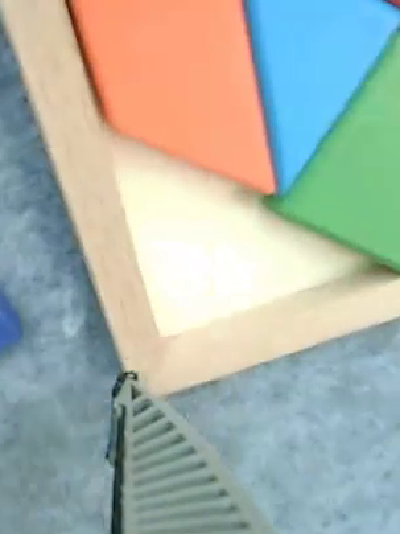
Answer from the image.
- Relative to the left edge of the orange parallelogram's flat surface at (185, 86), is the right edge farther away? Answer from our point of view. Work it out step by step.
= Normal (right, down, forward): [0.33, 0.43, -0.84]
Result: Yes
